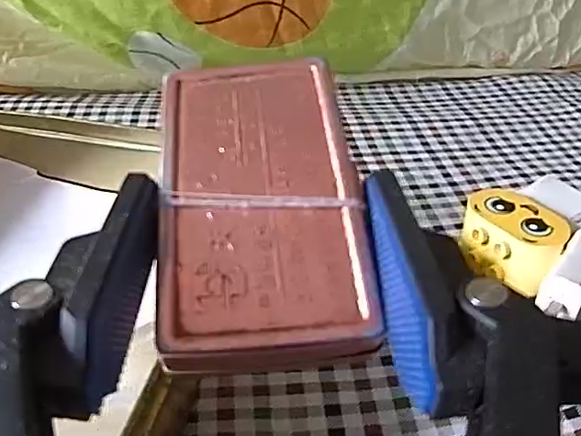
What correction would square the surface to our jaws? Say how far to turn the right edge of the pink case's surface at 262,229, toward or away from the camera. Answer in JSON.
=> {"turn": "away", "degrees": 2}
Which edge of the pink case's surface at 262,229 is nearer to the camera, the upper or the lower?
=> Lower.
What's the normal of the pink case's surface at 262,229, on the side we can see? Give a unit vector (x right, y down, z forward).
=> x=0.02, y=-0.47, z=-0.88
